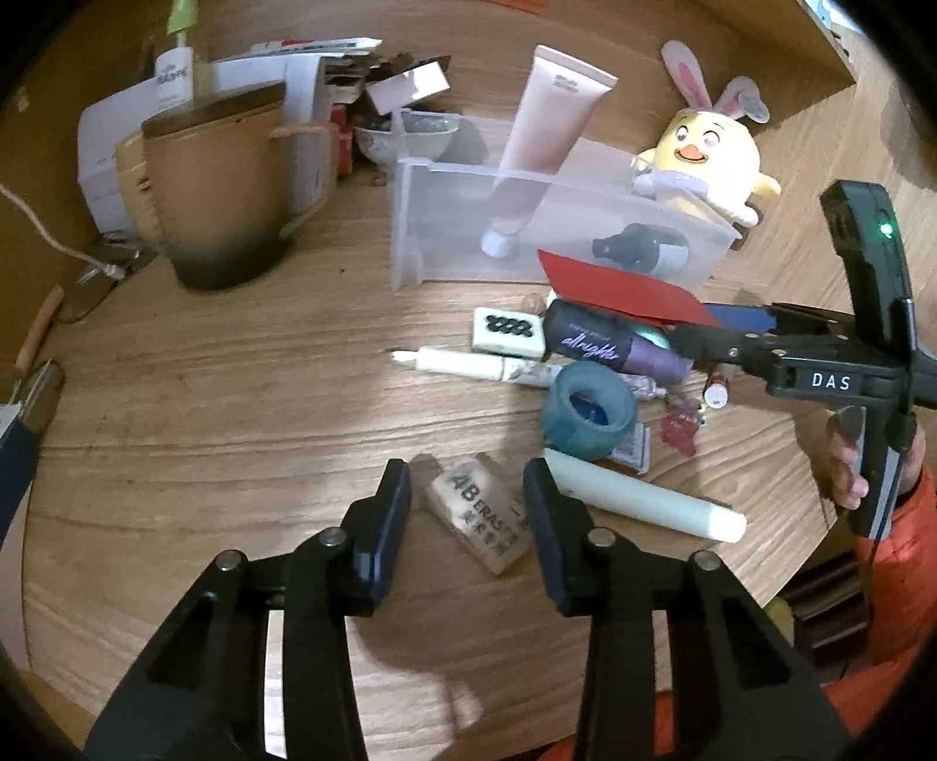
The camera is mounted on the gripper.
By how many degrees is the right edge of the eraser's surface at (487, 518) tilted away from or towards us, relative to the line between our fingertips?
away by 9°

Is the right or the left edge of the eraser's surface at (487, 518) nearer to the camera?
left

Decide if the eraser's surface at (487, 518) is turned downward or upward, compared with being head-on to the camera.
up

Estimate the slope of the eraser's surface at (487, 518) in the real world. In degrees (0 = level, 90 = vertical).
8°

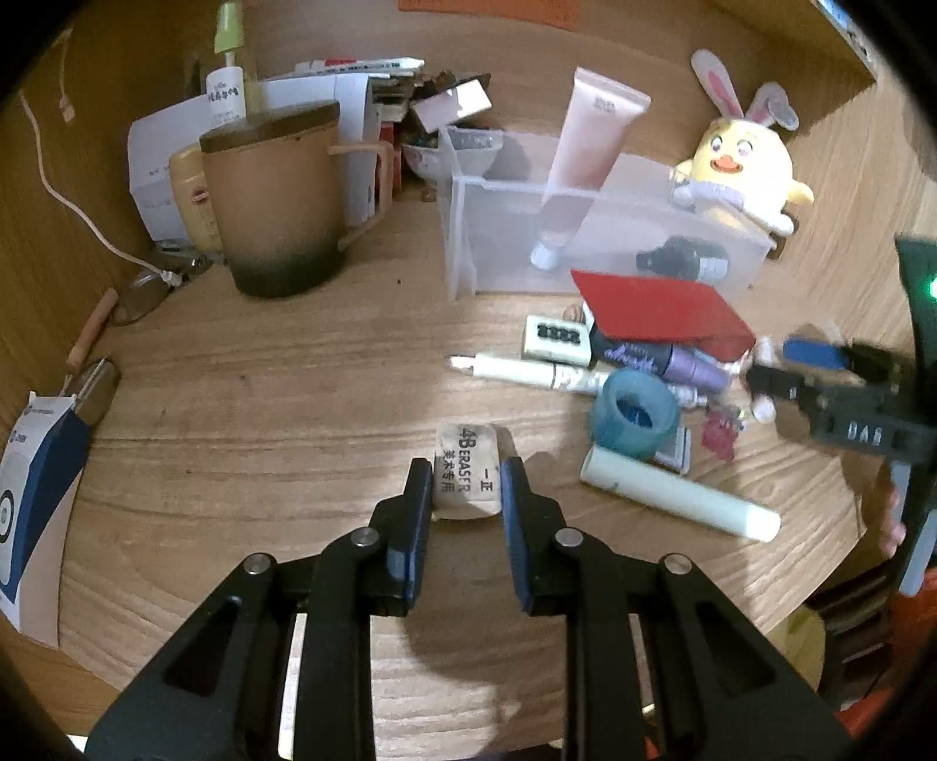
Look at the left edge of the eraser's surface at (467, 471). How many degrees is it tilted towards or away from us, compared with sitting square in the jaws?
towards by 4°

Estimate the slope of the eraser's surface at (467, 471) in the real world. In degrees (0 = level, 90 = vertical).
1°

